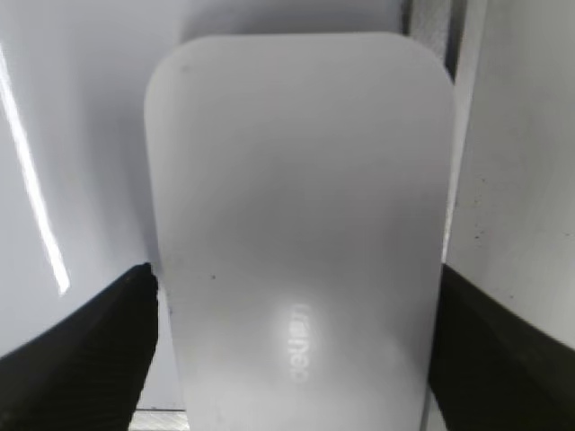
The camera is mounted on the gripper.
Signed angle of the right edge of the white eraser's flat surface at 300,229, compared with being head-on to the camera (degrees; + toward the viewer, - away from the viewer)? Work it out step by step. Normal (right, down, forward): [-0.02, 0.38, -0.93]
Result: 0
